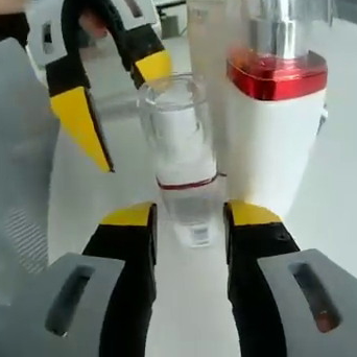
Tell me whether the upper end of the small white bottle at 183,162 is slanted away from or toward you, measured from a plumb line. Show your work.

Ends: upper 169,76; lower 199,246
Axis, lower to upper (right, down, forward): (-0.15, -0.77, -0.62)
Up: (-0.15, -0.64, -0.75)
Result: away

